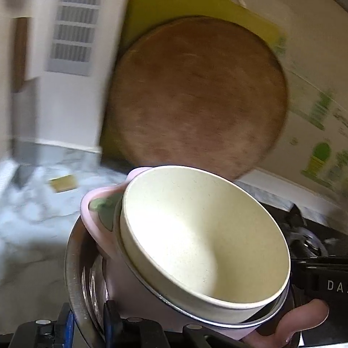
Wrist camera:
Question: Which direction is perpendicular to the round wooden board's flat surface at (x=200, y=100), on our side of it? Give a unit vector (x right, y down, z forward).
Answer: [0.24, 0.57, -0.78]

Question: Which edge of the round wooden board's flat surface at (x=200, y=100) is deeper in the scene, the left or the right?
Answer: right

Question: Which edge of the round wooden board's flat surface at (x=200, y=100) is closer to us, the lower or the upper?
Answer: upper

